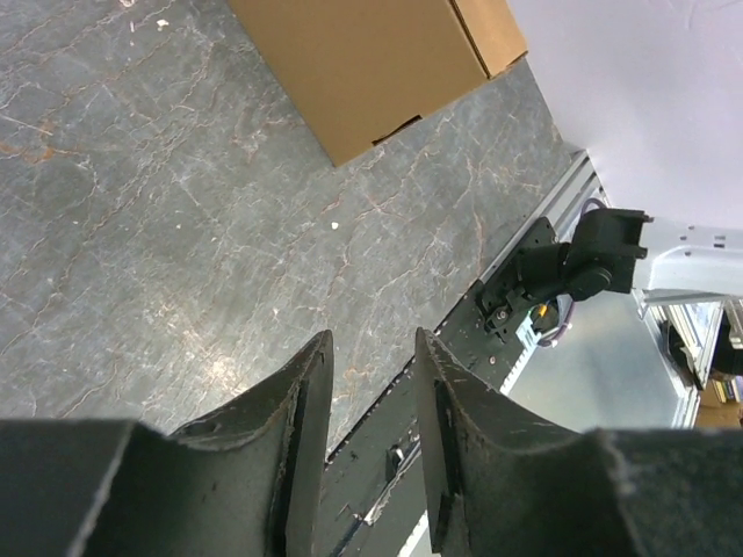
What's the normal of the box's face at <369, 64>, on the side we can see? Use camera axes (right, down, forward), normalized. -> x=-0.60, y=0.61, z=-0.52
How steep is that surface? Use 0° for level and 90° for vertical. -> 87 degrees
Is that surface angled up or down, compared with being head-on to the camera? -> down
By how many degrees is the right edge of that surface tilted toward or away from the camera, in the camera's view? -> 40 degrees toward the camera
